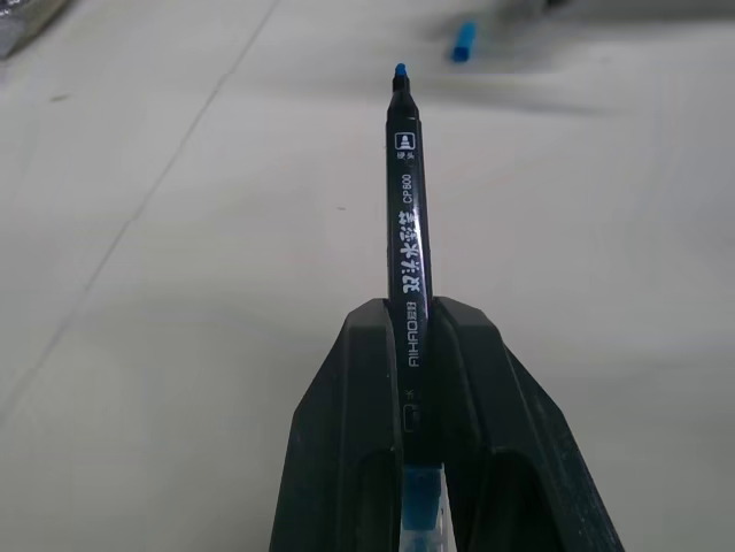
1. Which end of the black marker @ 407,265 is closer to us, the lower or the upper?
The lower end.
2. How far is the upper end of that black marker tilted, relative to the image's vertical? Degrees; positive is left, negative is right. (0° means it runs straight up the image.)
2
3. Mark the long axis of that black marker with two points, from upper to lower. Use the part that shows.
401,63 and 413,464
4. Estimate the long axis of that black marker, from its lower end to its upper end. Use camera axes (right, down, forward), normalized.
[0.01, -0.91, 0.42]
